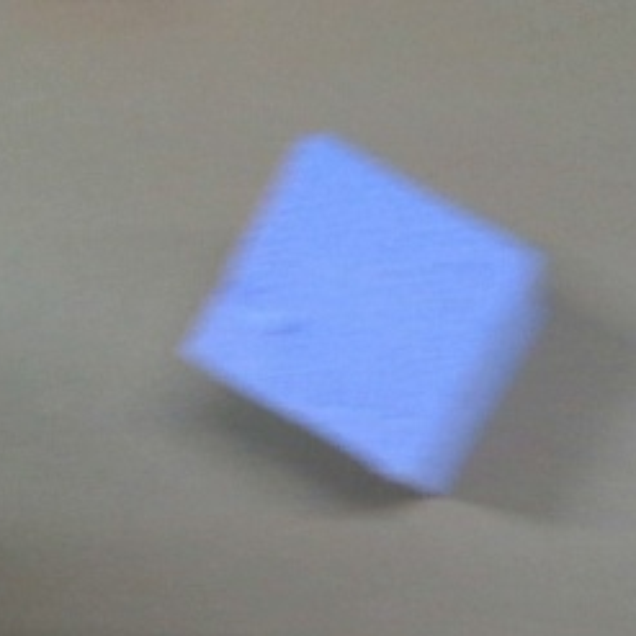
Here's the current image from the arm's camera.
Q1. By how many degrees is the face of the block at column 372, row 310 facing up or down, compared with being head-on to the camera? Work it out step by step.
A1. Normal (right, down, forward): x=-0.20, y=-0.25, z=-0.95
Result: Up by 15°

